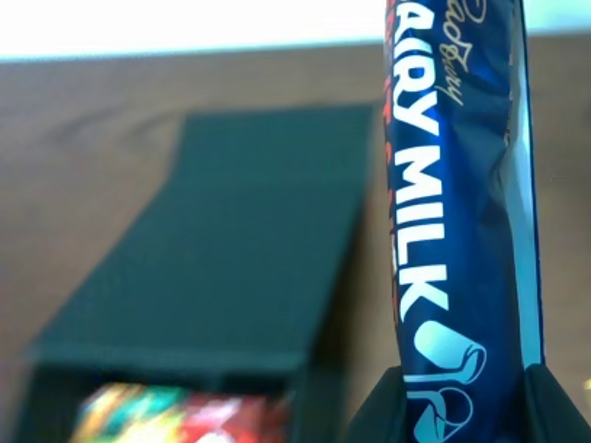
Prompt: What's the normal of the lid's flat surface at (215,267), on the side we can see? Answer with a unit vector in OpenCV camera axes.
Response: x=-0.33, y=-0.71, z=-0.63

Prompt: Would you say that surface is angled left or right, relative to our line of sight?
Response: left

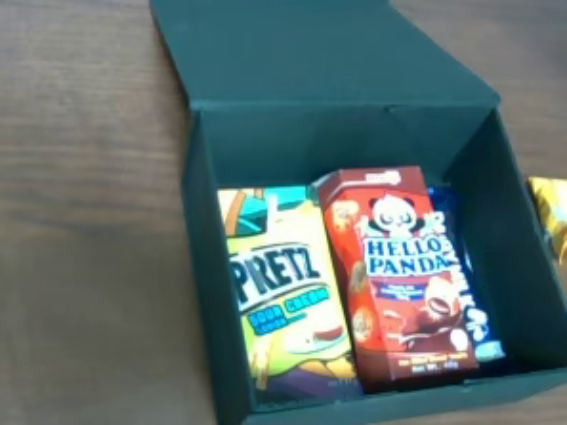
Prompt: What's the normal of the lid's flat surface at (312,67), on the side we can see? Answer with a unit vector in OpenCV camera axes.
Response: x=0.14, y=-0.83, z=-0.55

